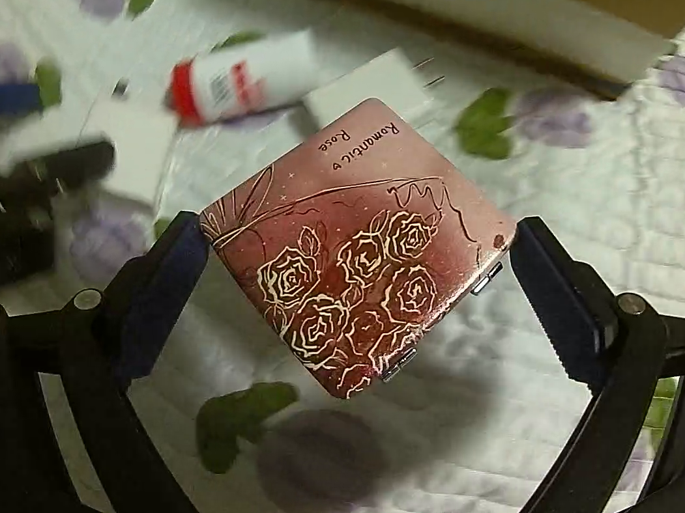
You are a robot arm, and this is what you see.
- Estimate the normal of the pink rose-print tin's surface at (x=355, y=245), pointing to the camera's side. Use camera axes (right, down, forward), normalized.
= [-0.06, -0.25, -0.97]
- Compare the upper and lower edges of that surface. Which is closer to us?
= lower
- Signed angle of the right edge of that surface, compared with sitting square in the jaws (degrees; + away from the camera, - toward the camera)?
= -1
